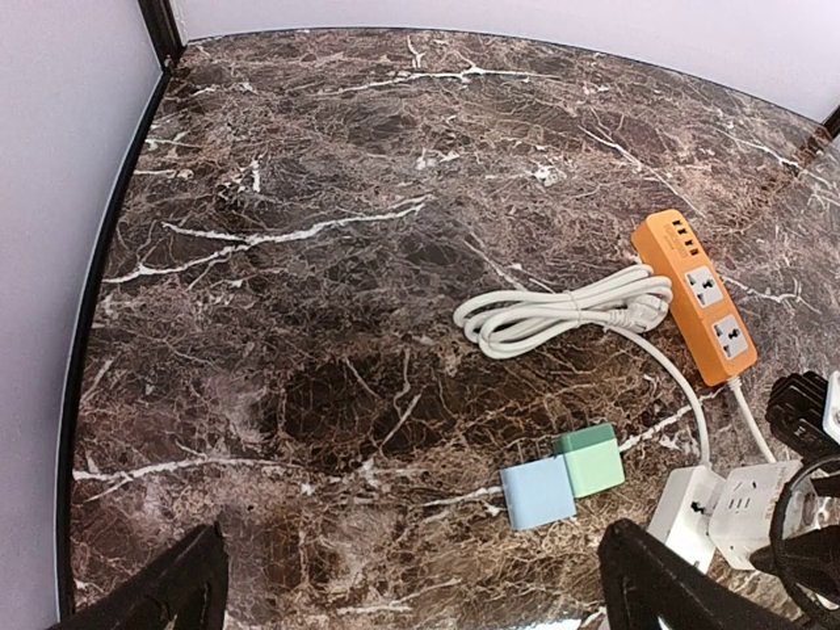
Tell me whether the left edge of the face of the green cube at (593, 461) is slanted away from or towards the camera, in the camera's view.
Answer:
towards
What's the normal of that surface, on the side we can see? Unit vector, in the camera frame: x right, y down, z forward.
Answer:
(0.10, -0.36, -0.93)
